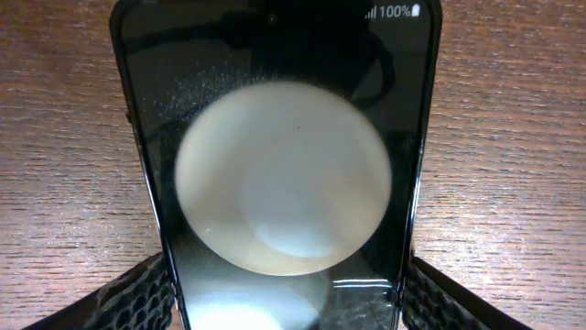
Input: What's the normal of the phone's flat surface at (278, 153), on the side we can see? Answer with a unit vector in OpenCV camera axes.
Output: (-0.01, 0.33, -0.94)
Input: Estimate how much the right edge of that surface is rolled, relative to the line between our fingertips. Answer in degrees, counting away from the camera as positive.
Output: 0
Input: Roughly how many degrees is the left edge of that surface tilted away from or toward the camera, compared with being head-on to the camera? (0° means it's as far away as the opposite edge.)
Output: Away by 3 degrees
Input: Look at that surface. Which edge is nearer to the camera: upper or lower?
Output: Upper
